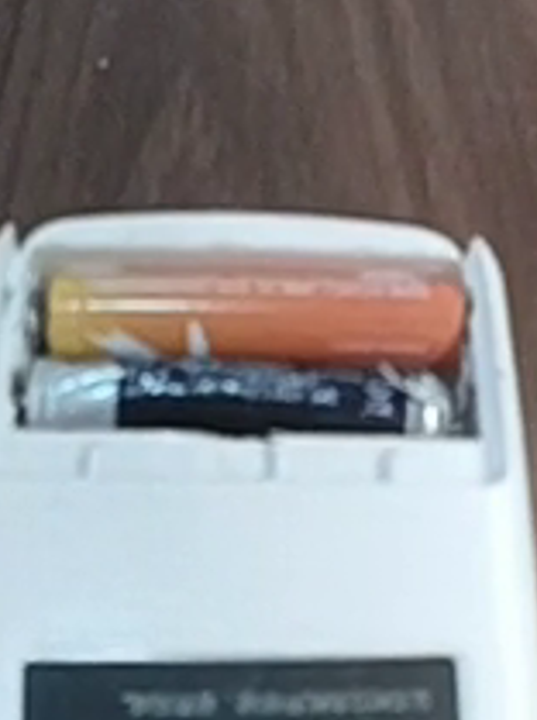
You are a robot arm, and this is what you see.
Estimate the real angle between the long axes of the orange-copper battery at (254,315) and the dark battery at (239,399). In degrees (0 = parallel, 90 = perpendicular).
2 degrees

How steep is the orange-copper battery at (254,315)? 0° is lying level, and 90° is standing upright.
2 degrees

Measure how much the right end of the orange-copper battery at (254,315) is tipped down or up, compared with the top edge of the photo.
down by 1 degree

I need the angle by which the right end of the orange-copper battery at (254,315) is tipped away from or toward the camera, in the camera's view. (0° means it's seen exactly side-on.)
away by 2 degrees

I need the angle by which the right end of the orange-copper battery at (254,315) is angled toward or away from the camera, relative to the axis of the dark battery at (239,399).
toward by 1 degree

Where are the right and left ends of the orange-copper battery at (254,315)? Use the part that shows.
(466,322) and (43,312)

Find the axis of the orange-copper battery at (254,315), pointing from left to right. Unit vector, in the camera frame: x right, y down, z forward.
[1.00, 0.02, 0.05]

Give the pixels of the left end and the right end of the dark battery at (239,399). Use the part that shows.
(25,394) and (453,408)

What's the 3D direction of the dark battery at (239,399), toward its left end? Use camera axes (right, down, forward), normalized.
[-1.00, -0.04, -0.07]

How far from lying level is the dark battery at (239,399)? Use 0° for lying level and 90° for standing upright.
0 degrees

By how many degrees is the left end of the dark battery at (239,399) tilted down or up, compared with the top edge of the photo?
up by 2 degrees

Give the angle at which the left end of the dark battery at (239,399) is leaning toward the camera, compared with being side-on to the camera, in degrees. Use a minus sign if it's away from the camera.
3

